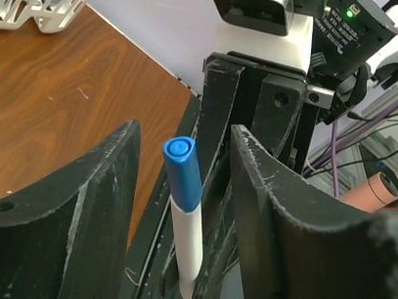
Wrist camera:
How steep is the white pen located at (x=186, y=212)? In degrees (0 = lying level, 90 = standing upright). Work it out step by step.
Ends: upper (x=181, y=137); lower (x=192, y=298)
Axis, lower to upper (right, down, forward): x=-0.02, y=-0.68, z=-0.73
Up: x=0.62, y=-0.53, z=-0.58
Result: 51°
